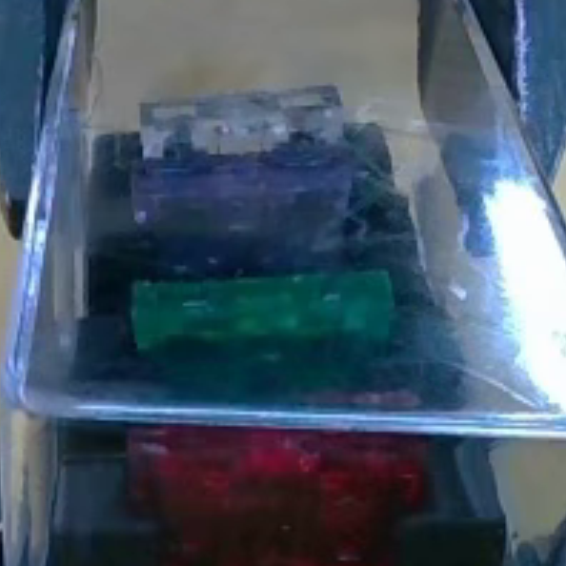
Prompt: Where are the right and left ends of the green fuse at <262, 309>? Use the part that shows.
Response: <393, 304> and <133, 315>

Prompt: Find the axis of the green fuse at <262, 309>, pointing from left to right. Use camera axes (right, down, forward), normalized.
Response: x=1.00, y=-0.04, z=0.09

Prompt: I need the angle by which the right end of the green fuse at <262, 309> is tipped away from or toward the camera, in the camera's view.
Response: 4 degrees away

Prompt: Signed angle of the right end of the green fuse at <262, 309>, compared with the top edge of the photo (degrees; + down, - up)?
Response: -3

